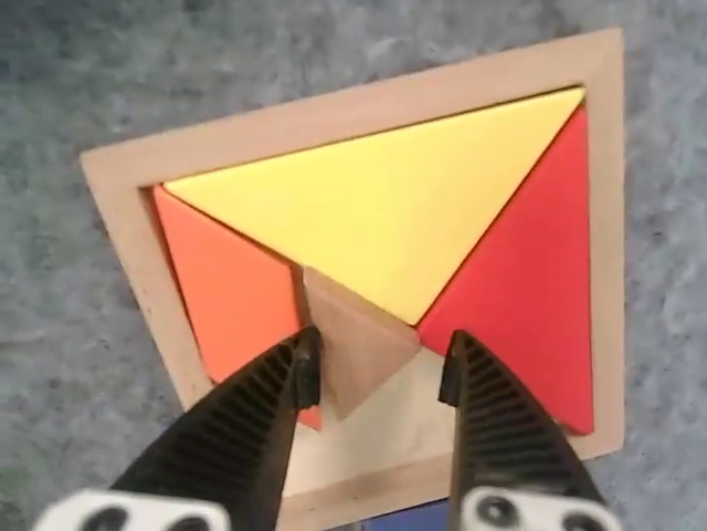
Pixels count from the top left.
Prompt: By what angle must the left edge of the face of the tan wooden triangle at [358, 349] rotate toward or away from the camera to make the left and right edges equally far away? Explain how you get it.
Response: Normal (right, down, forward): (-0.05, 0.49, -0.87)
Result: turn it toward the camera by 3 degrees

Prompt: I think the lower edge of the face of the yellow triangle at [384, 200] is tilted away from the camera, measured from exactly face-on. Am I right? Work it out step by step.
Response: Normal (right, down, forward): (0.18, 0.37, -0.91)
Result: yep

